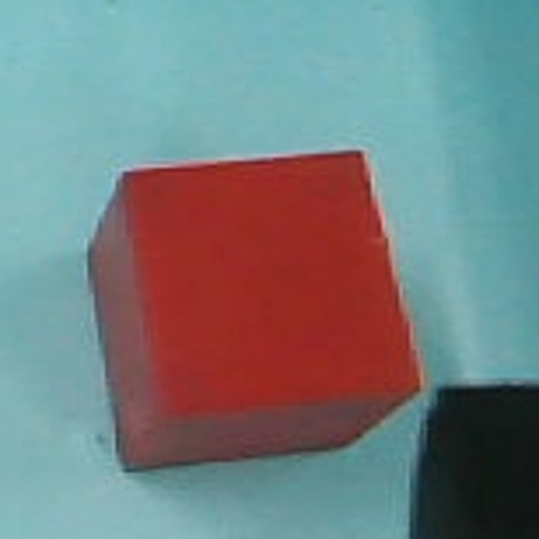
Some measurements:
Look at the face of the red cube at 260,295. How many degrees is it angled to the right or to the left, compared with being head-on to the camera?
to the right by 14 degrees

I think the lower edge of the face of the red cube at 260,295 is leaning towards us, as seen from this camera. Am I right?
yep

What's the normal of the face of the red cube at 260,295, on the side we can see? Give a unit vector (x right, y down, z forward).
x=0.23, y=-0.32, z=-0.92

